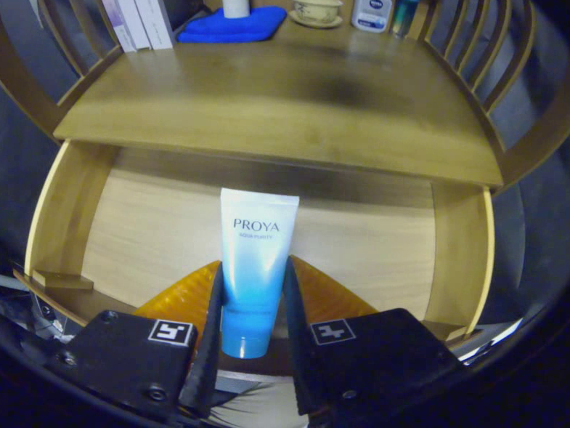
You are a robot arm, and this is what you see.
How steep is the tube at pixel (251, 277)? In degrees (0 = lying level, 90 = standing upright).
22°

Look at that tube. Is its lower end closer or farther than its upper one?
farther

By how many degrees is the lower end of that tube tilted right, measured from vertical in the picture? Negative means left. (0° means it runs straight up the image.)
-5

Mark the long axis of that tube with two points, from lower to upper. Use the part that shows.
(243, 358) and (259, 191)

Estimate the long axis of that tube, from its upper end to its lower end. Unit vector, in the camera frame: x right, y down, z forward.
(-0.08, 0.99, 0.11)

